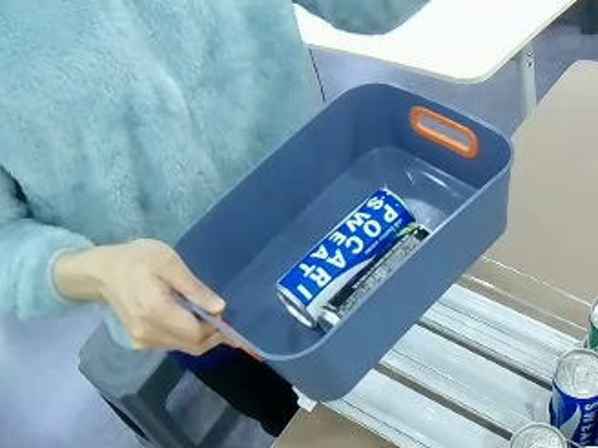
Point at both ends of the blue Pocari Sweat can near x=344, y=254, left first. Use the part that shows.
x=286, y=308 and x=402, y=201
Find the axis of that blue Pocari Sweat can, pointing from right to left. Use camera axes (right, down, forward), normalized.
x=-0.72, y=0.65, z=-0.24
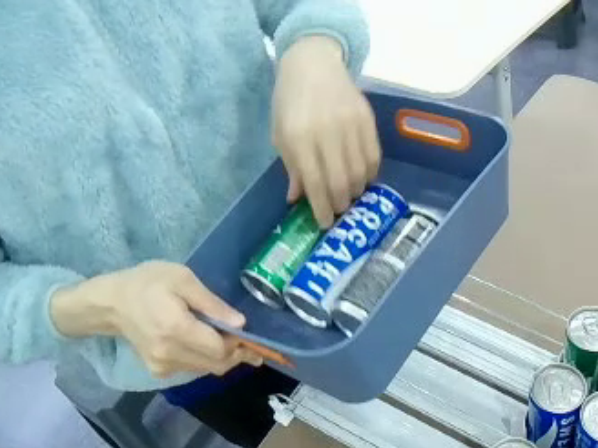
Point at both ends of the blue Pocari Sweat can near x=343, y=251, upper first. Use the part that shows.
x=394, y=190 and x=294, y=313
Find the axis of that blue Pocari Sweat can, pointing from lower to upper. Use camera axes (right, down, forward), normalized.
x=0.59, y=-0.68, z=0.43
